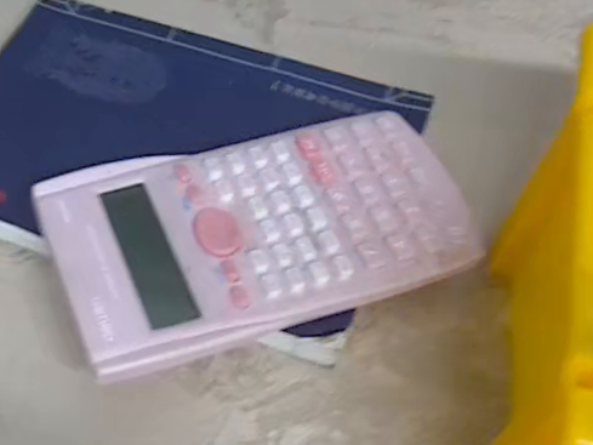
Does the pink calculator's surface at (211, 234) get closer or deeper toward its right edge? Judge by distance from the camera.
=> deeper
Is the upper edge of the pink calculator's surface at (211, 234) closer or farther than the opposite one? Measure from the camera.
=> farther
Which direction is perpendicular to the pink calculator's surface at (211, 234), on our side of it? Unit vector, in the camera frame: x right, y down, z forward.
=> [0.20, -0.63, -0.75]
